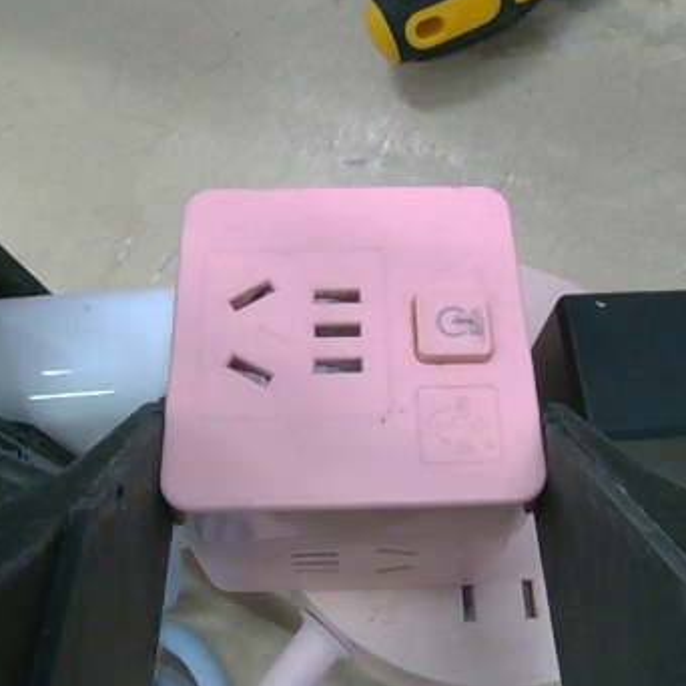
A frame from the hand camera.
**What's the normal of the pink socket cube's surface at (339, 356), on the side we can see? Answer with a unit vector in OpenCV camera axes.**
[-0.02, -0.44, -0.90]

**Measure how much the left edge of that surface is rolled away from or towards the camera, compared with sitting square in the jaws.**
0 deg

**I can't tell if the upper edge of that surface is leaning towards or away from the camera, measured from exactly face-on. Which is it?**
Away

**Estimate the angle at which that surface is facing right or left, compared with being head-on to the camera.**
2 deg left

